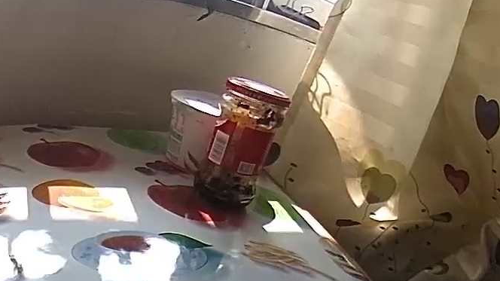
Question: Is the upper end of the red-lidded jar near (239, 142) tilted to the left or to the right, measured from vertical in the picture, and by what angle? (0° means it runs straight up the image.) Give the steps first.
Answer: Ends: upper (256, 81); lower (221, 203)
Result: 16 deg right

